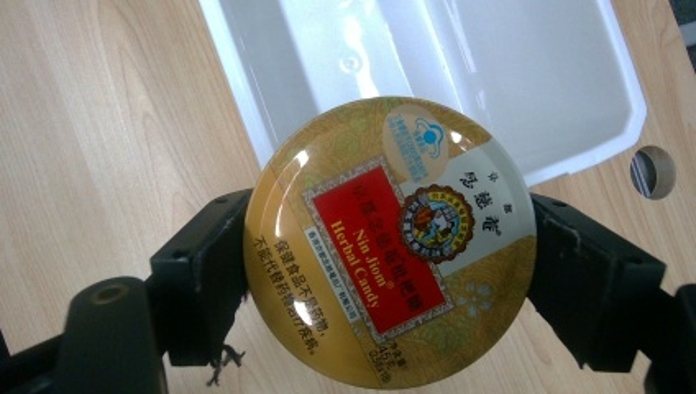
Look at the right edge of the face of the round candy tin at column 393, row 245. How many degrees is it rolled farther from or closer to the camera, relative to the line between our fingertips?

farther by 1 degree

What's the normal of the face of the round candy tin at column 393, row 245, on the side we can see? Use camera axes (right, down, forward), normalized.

(0.03, 0.05, -1.00)

